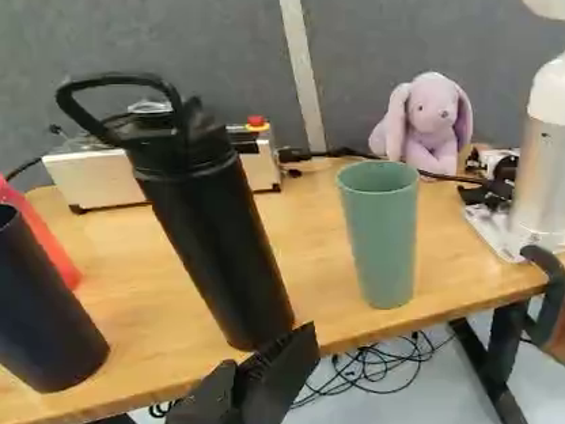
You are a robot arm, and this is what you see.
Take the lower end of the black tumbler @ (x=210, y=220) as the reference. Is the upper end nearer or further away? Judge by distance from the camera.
nearer
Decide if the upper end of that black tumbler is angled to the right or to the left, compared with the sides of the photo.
left
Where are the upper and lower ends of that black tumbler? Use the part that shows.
(x=139, y=68) and (x=270, y=341)
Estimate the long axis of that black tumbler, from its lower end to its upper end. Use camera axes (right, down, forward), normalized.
x=-0.22, y=-0.84, z=-0.49
